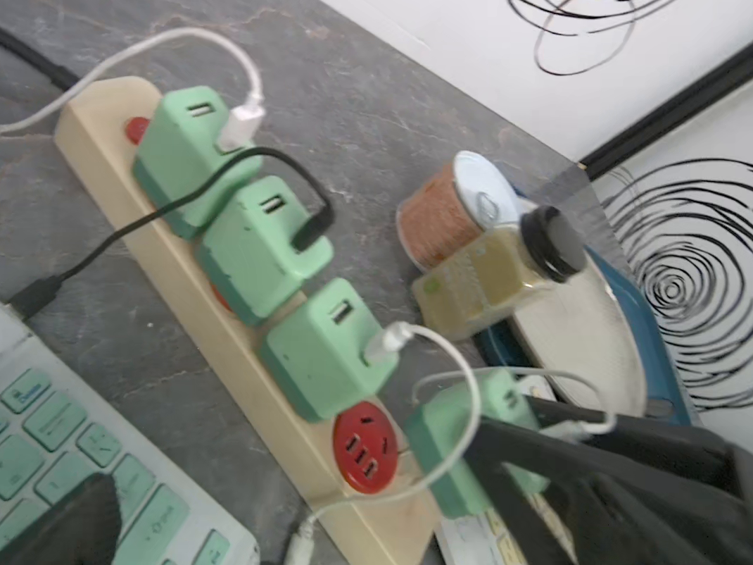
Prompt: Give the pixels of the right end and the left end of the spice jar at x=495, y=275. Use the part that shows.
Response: x=574, y=227 and x=422, y=320

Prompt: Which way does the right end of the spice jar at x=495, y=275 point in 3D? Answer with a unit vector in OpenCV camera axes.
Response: [0.66, -0.45, -0.61]

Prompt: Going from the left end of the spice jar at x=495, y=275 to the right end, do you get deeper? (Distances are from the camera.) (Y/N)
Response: N

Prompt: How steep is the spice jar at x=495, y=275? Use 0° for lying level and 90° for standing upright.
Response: 87°

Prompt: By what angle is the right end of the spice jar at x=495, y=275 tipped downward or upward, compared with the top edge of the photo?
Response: 31° up

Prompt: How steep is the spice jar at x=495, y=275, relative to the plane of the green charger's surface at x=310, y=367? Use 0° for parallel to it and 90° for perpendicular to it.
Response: 5°

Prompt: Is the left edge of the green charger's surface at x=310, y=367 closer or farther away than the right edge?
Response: Farther away

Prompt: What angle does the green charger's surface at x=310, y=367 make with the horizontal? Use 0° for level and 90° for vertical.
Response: 88°

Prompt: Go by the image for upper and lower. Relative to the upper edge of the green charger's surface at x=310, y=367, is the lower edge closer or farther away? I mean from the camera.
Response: Farther away

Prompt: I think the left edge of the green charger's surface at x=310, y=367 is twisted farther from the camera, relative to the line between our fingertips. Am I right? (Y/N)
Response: Y

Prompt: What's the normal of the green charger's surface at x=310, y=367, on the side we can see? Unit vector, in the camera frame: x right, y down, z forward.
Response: [-0.52, 0.43, -0.73]

